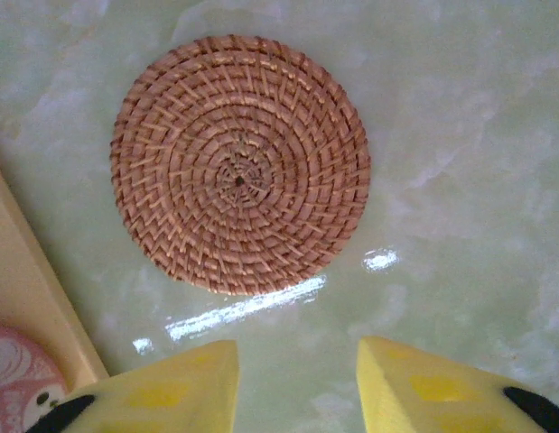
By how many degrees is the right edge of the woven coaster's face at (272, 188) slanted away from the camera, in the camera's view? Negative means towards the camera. -1
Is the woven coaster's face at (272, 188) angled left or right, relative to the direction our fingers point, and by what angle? 2° right
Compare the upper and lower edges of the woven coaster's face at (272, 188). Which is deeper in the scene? the lower edge
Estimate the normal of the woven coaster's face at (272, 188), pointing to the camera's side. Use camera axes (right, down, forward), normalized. (0.00, 0.24, -0.97)
